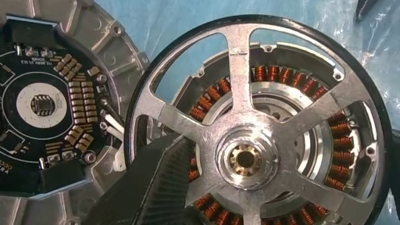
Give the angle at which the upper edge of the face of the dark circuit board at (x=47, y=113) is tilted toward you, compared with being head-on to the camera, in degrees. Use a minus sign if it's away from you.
-9
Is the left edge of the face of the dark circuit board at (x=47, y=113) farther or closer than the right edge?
Closer.
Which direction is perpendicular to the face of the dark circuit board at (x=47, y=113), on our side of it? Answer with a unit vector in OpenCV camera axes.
x=0.70, y=-0.14, z=-0.70
